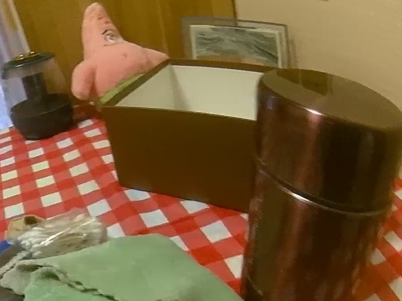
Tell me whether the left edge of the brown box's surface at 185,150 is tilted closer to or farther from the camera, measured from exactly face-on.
Farther from the camera.
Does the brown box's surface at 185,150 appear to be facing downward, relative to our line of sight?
Yes.
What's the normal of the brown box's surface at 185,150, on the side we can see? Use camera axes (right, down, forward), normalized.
x=-0.29, y=0.47, z=-0.83
